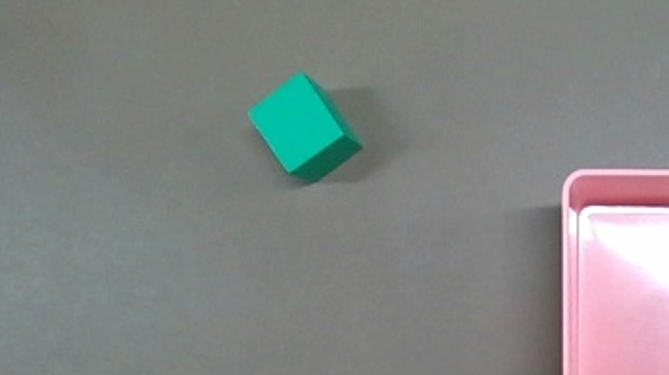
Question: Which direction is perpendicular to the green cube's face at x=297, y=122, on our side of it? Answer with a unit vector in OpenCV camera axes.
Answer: [-0.31, -0.08, -0.95]

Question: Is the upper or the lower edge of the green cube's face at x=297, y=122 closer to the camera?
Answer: lower

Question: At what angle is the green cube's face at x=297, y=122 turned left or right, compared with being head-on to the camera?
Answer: left by 20°

